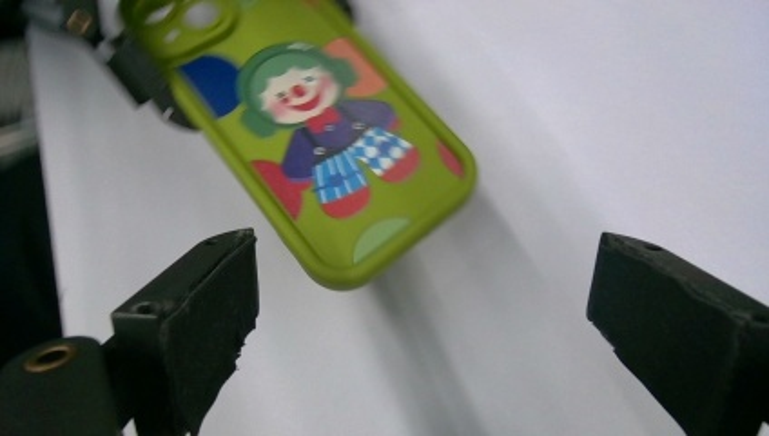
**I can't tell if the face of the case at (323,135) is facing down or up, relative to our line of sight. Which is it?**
up

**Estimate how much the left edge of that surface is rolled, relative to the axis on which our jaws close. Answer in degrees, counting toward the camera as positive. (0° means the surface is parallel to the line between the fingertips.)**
2

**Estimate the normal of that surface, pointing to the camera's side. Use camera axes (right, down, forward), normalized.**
x=0.04, y=-0.33, z=-0.94

